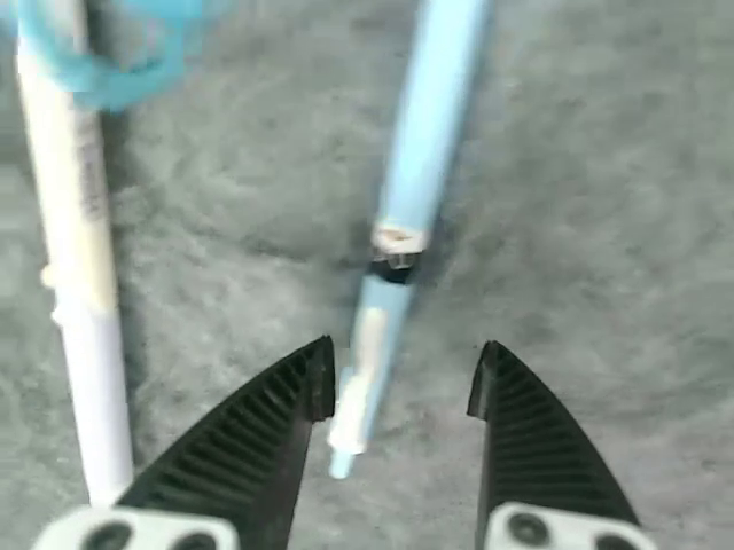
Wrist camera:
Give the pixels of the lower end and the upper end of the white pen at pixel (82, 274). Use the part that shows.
(114, 503) and (50, 36)
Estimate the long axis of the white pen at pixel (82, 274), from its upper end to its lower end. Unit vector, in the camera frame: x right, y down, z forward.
(-0.10, 0.90, 0.42)
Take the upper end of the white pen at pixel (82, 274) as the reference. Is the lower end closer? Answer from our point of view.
No.
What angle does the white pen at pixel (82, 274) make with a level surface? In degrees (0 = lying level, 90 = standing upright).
1°.
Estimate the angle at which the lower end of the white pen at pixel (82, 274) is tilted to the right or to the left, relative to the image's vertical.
8° right.
